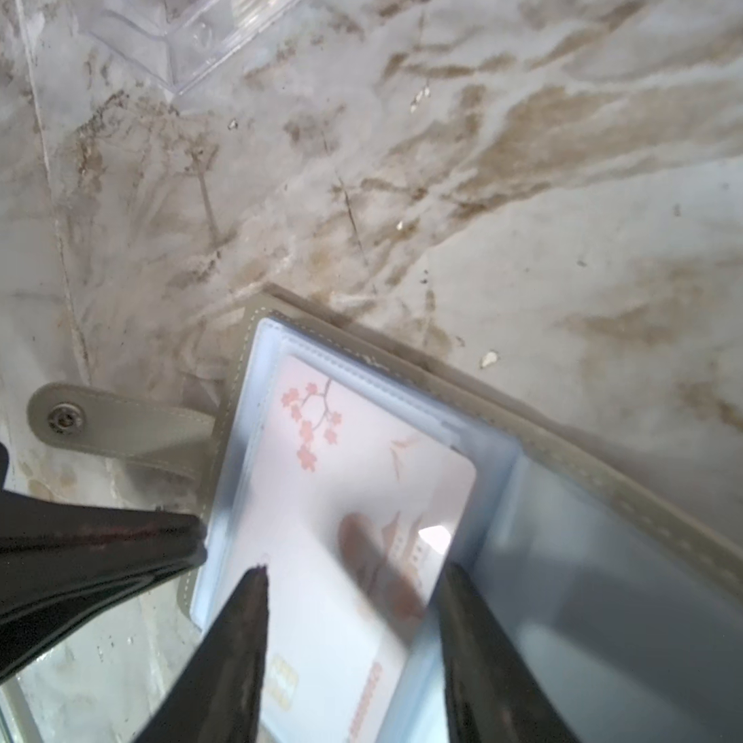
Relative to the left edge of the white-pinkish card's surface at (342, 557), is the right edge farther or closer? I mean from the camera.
Closer.
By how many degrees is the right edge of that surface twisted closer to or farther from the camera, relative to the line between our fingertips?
Closer by 34°.
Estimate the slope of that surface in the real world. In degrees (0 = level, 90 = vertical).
2°.
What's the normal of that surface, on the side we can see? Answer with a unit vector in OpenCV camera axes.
x=-0.53, y=0.06, z=-0.85
